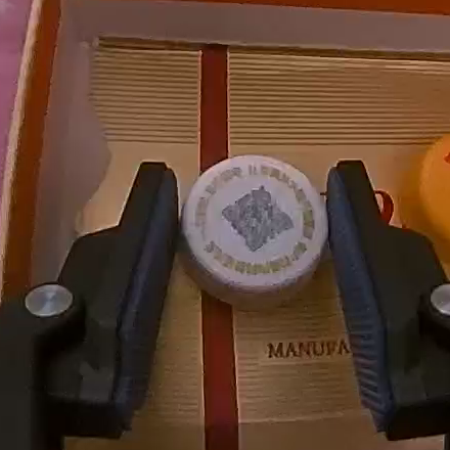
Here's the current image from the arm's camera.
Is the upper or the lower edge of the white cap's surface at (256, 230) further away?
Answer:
The upper edge
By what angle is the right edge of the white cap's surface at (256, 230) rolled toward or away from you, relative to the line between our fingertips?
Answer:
Away from me by 5 deg
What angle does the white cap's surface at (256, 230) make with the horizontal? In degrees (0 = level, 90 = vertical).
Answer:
4 deg
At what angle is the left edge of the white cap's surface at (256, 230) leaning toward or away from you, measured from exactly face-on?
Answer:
Toward me by 5 deg
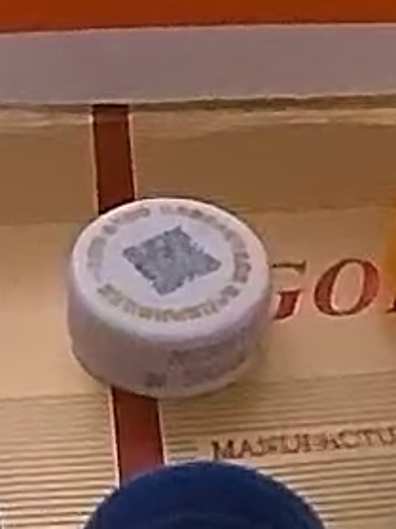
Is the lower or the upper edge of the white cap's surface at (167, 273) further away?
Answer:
The upper edge
